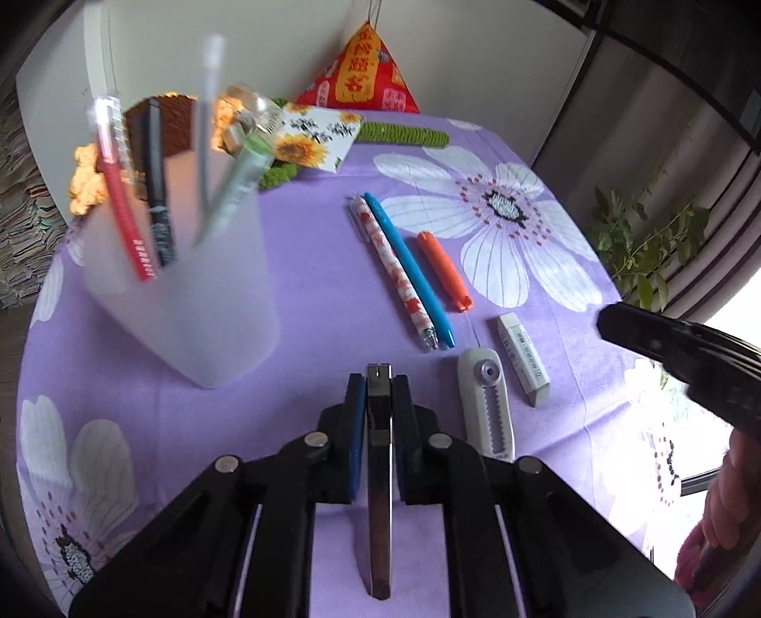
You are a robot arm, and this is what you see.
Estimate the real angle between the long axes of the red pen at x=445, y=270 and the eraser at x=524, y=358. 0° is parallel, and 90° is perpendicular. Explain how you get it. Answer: Ends: upper x=422, y=232; lower x=467, y=310
Axis, lower to upper (right, down, forward): [-0.36, -0.83, 0.42]
Other ends: upper x=503, y=314; lower x=543, y=403
Other axis, lower to upper: [-0.28, -0.84, 0.46]
Result: 5 degrees
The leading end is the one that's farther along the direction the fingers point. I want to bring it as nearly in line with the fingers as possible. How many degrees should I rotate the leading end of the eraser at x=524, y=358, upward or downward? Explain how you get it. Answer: Ends: upper x=503, y=314; lower x=543, y=403
Axis, lower to upper (right, down, forward): [-0.28, -0.84, 0.46]
Fingers: [-0.01, -0.26, 0.97]
Result: turn it 46 degrees downward
